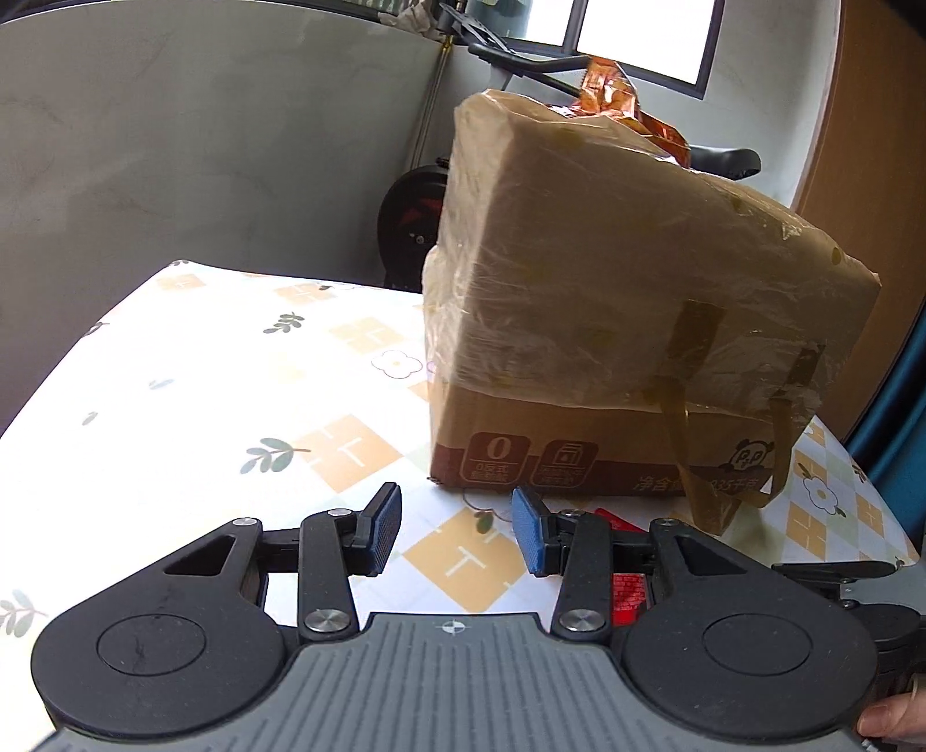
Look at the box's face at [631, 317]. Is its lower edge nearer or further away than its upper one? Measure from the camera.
Further away
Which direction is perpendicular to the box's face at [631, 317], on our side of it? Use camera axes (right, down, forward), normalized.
[0.05, 0.60, -0.80]
